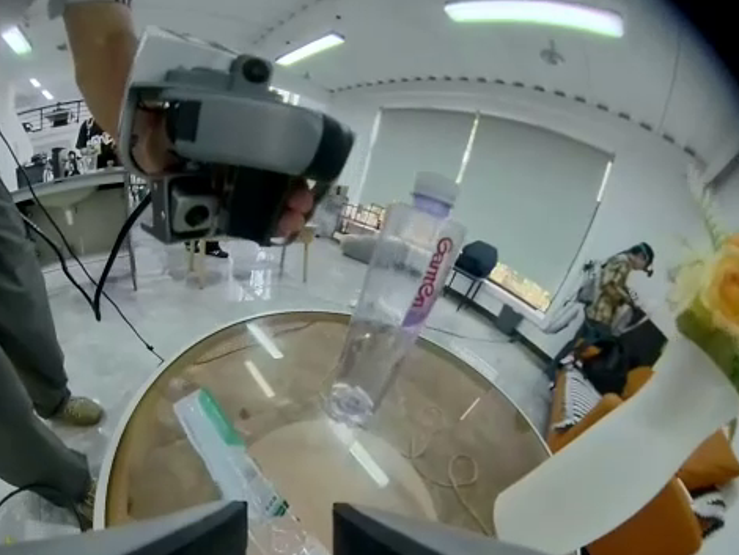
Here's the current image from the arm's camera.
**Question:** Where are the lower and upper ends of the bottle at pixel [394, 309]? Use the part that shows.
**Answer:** [340, 423] and [444, 176]

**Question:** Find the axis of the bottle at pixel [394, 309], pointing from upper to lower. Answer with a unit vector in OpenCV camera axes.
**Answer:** (-0.29, 0.91, 0.30)

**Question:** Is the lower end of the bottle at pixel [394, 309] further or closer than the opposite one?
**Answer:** further

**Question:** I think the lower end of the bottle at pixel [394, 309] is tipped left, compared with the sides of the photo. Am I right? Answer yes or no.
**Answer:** yes

